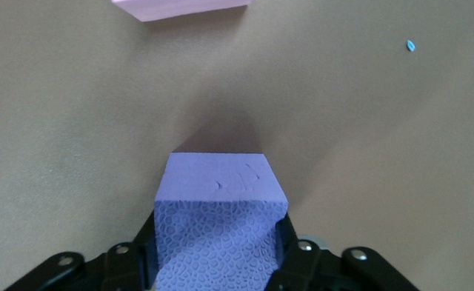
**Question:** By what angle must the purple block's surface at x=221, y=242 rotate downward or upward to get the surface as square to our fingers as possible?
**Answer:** 0°

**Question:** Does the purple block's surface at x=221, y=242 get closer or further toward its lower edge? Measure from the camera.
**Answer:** Further

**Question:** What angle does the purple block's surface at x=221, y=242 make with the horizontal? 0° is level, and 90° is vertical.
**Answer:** 5°

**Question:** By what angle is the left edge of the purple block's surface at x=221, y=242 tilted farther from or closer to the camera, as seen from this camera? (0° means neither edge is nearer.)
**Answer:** Closer to the camera by 6°

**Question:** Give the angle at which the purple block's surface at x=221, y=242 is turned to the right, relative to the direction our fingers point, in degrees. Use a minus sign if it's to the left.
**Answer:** 7

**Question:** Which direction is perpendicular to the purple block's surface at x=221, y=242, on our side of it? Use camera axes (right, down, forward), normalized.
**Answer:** (0.13, 0.22, -0.97)

